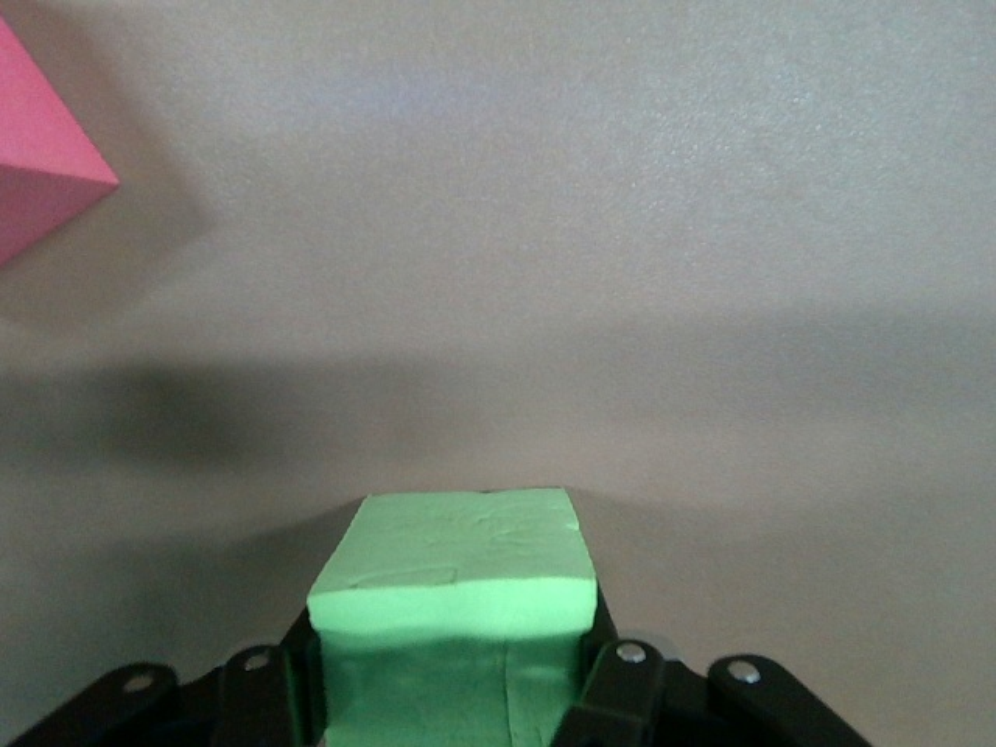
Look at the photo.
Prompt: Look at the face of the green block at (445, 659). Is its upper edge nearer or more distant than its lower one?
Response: nearer

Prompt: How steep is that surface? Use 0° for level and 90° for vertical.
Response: 3°

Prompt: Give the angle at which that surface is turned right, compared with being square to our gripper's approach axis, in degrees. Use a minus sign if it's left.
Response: -1

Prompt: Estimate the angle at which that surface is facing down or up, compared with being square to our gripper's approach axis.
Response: 1° down

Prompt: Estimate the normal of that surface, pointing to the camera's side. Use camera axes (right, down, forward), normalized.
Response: [-0.02, 0.14, -0.99]

